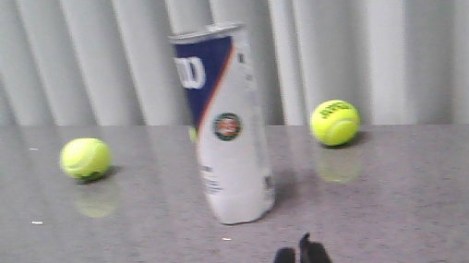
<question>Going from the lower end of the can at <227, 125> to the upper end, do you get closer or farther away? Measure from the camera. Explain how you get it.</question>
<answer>Ends: upper <209, 25>; lower <244, 222>
Axis, lower to upper (right, down, forward): [-0.15, -0.92, -0.37]
Result: Closer.</answer>
